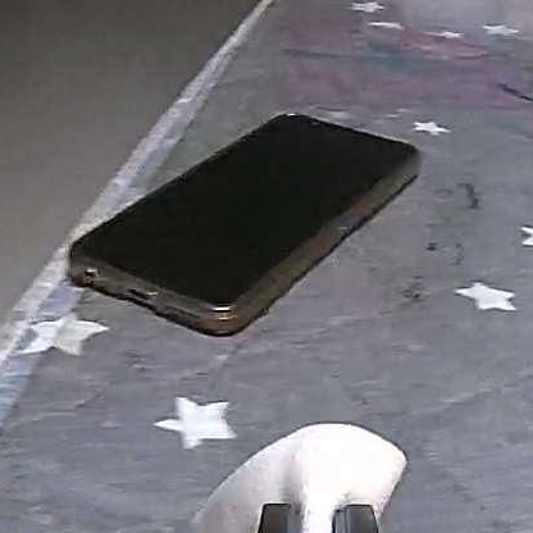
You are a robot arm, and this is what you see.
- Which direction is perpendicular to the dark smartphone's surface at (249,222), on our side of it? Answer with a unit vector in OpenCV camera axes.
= [0.04, -0.84, -0.54]
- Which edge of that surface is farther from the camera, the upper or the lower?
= Upper.
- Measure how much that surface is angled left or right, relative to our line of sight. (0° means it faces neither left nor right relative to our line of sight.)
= Right by 4°.
